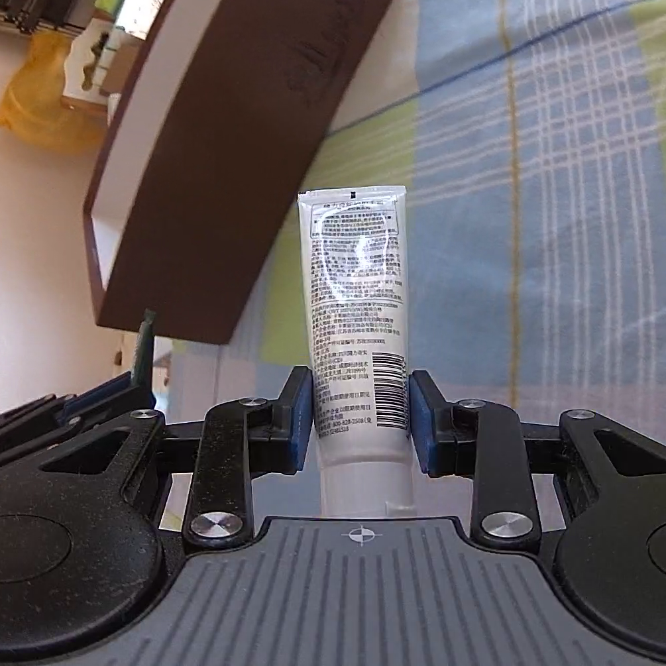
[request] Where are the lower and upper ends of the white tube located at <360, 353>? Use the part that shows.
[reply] <368, 518> and <353, 187>
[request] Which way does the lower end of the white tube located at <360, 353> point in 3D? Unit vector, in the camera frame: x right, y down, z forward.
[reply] (0.04, 0.99, -0.10)
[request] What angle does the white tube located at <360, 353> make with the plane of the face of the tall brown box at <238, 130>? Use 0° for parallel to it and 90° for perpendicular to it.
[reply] 40°
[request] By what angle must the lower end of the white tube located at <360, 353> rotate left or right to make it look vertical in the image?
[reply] Turn it 3° left
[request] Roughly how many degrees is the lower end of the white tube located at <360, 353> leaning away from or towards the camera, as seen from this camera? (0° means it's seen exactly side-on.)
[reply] 3° towards the camera
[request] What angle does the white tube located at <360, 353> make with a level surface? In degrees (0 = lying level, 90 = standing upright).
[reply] 4°
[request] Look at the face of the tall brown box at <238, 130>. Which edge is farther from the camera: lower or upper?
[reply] The lower edge
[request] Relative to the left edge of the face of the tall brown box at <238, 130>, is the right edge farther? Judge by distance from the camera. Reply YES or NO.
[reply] YES
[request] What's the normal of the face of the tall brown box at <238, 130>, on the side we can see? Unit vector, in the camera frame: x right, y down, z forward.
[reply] (0.47, 0.56, -0.68)
